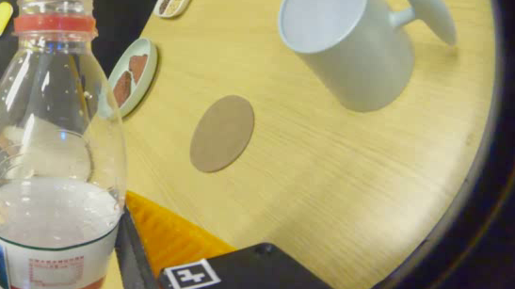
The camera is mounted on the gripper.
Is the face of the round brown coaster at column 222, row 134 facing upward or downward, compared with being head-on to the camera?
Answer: Up
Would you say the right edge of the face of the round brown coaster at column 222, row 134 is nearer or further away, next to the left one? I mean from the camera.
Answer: Nearer
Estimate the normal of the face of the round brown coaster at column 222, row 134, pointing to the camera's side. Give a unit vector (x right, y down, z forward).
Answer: [-0.60, -0.36, -0.71]
